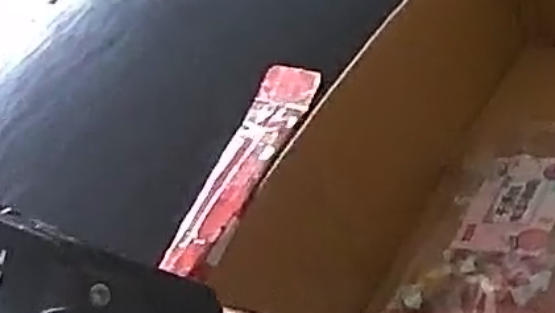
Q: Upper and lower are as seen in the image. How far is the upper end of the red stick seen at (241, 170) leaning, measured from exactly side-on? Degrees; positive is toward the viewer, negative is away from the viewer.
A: -17
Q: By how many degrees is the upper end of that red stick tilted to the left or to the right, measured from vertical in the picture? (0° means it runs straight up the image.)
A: right by 31°
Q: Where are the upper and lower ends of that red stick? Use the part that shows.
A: (308, 65) and (179, 279)
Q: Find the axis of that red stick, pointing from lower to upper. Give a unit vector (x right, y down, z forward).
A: x=0.52, y=-0.79, z=0.32
